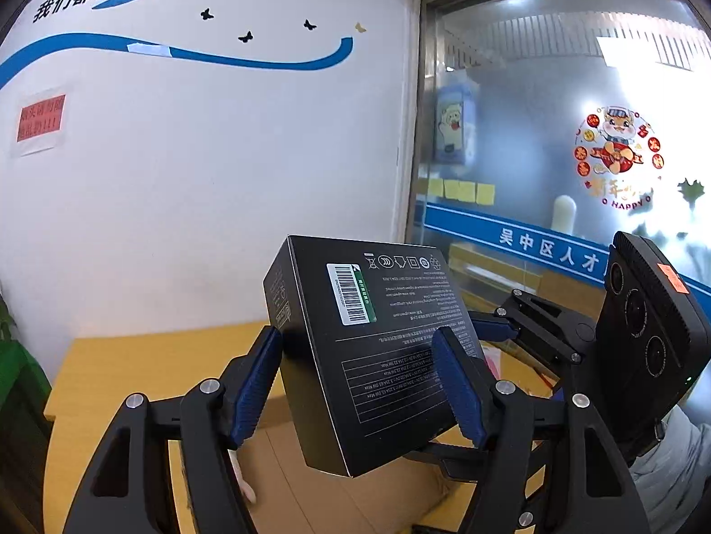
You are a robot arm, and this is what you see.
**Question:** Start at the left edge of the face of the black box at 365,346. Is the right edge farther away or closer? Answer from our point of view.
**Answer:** Farther away

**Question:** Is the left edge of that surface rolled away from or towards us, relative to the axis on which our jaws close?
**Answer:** Towards us

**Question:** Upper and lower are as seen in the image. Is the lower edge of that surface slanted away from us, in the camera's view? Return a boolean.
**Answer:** False

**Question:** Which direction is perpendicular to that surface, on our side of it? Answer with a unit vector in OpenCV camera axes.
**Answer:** (0.51, -0.45, -0.73)

